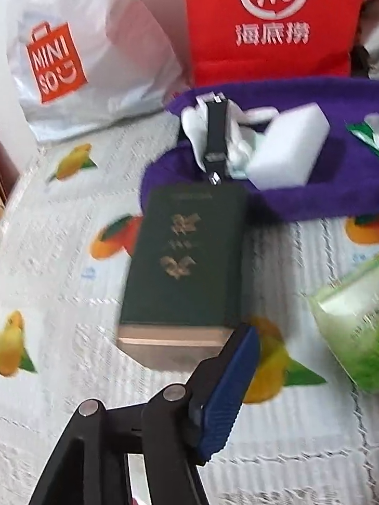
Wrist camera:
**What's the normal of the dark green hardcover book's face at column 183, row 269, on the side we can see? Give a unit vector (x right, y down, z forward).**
(-0.25, -0.55, -0.79)

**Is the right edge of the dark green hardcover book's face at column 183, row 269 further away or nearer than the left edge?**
nearer

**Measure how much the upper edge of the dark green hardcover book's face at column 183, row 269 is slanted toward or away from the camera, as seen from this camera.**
away by 32°

